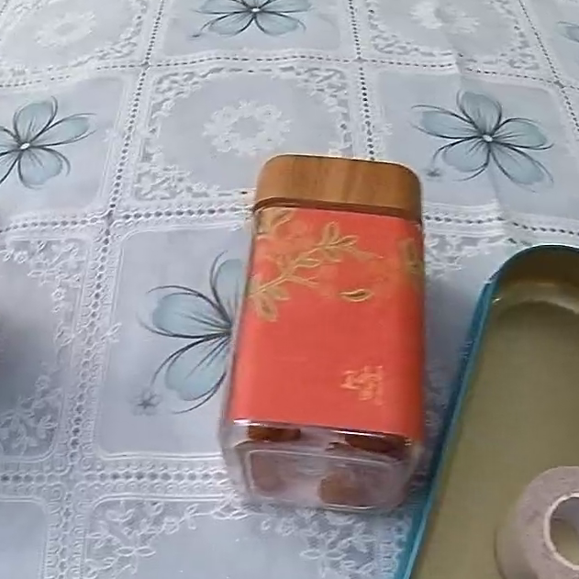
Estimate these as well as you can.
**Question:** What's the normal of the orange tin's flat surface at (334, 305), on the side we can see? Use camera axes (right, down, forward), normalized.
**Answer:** (-0.02, -0.59, -0.81)

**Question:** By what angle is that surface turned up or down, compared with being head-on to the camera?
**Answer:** up by 35 deg

